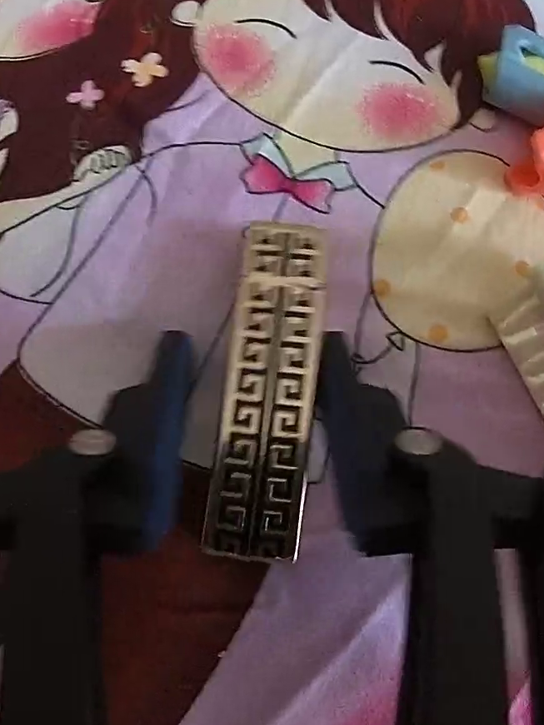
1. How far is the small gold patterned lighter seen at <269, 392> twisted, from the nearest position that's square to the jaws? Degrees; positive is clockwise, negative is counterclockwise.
8
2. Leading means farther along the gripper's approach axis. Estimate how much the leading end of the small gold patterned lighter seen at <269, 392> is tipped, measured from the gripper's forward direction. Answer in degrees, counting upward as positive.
47
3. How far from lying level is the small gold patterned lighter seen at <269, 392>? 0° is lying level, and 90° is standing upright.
1 degree
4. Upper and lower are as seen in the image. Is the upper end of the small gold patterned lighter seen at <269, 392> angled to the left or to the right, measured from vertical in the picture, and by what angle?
Right by 6 degrees
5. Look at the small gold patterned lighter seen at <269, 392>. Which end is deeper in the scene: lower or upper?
Upper
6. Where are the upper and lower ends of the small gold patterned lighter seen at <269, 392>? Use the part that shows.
<284, 223> and <251, 559>
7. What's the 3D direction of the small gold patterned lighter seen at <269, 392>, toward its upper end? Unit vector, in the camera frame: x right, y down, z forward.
x=0.09, y=-0.98, z=0.20
